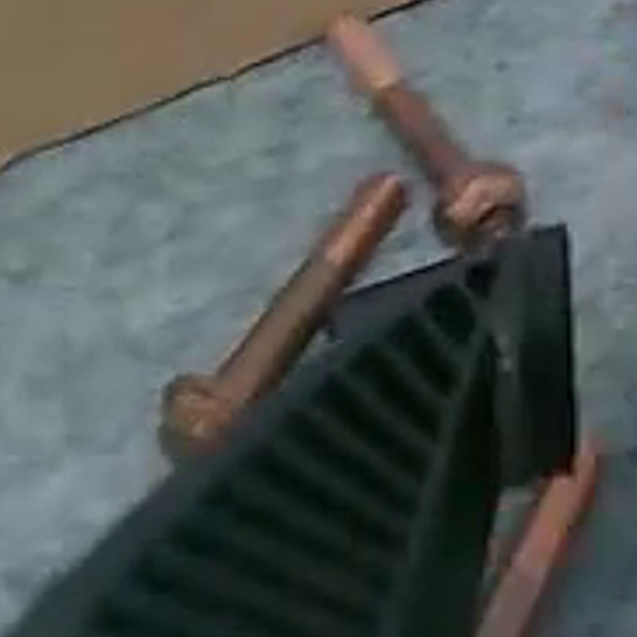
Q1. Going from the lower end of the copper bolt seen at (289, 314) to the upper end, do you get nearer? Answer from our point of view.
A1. No

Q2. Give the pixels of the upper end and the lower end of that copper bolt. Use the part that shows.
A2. (402, 180) and (169, 456)

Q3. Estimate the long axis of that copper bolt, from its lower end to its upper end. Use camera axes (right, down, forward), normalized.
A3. (0.55, -0.68, 0.49)

